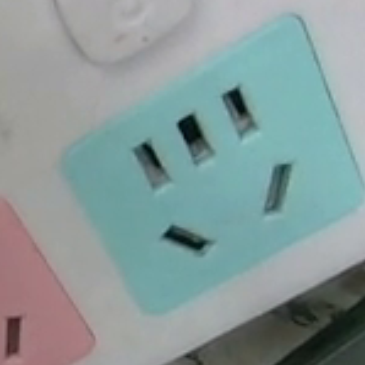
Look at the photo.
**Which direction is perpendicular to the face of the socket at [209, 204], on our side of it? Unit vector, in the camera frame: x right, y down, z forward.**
(0.32, 0.45, -0.84)

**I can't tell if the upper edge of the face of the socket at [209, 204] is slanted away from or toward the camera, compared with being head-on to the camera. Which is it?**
toward

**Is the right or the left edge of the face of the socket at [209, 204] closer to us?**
left

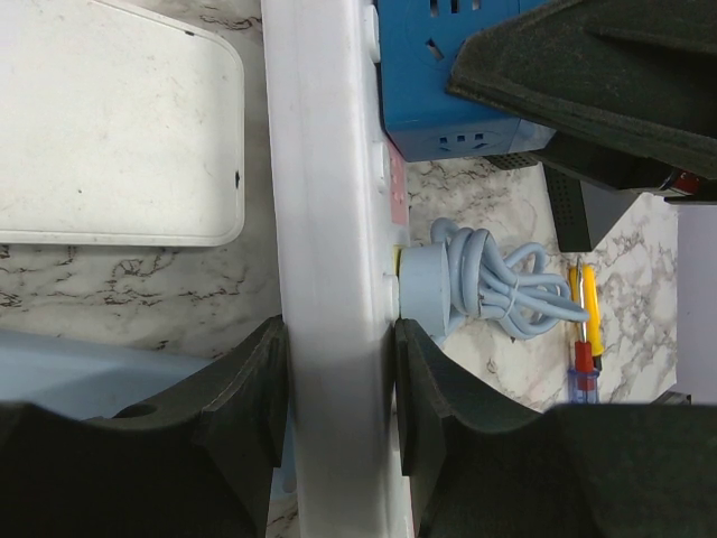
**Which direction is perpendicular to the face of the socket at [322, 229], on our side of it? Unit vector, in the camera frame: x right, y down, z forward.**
(-0.18, 0.02, -0.98)

